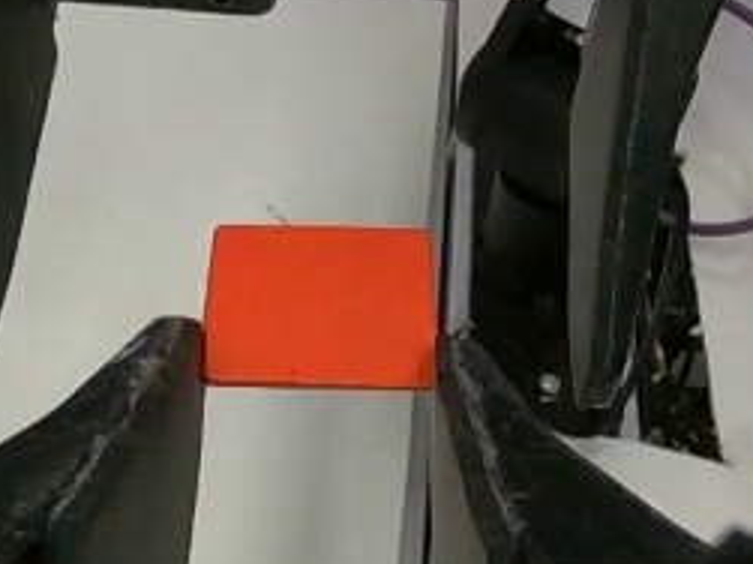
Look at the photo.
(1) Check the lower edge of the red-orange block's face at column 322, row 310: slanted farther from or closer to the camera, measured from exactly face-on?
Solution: closer
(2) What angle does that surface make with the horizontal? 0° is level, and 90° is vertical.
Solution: 4 degrees
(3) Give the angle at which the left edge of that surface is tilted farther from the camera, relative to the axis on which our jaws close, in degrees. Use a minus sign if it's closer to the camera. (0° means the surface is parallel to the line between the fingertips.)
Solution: -1
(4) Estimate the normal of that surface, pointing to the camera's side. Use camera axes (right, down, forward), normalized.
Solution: (0.02, -0.65, -0.76)
